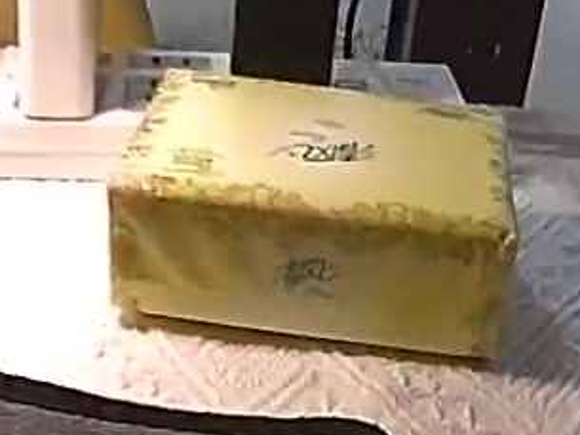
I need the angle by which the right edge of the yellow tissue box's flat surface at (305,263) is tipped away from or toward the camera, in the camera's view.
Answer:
7 degrees toward
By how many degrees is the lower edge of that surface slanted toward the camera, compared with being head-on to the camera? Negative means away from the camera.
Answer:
-31
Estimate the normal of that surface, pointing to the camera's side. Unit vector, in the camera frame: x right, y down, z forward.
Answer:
x=-0.11, y=0.47, z=-0.87
